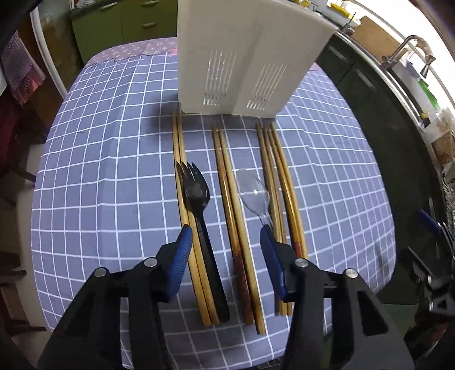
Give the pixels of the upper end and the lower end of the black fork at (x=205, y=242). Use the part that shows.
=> (x=190, y=160) and (x=225, y=322)
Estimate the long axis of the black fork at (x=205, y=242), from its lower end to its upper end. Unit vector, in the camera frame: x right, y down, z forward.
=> [-0.22, -0.93, 0.28]
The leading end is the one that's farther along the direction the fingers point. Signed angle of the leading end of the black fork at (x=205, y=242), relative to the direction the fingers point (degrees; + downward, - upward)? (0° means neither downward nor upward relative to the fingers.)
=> -58
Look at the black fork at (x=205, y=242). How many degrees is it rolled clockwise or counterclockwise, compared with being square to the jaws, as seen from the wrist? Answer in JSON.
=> {"direction": "CCW", "degrees": 15}
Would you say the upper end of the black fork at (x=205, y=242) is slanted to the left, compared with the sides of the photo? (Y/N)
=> Y
